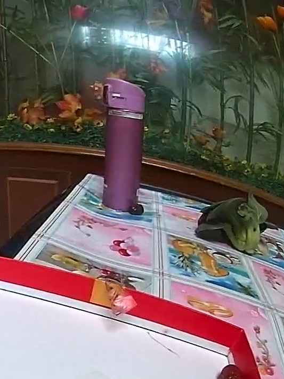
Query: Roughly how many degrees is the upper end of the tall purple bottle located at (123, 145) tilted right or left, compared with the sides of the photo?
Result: 2° right
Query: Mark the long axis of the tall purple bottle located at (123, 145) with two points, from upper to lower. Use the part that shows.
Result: (123, 79) and (119, 211)
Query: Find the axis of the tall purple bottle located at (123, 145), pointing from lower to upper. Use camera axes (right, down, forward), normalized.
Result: x=0.14, y=-0.96, z=-0.23
